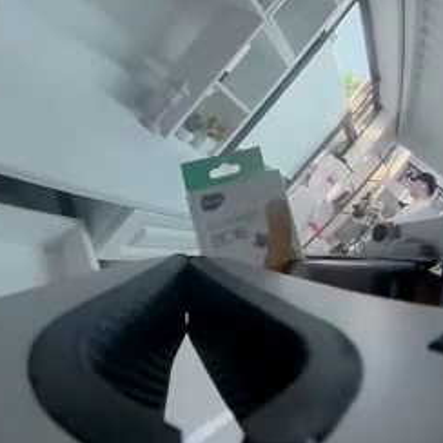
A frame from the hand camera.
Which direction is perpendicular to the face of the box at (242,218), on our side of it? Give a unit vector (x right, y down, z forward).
x=0.15, y=0.12, z=-0.98
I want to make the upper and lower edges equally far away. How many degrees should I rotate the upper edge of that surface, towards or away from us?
Turn it away from us by 6 degrees
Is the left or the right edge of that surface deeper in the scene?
The right edge
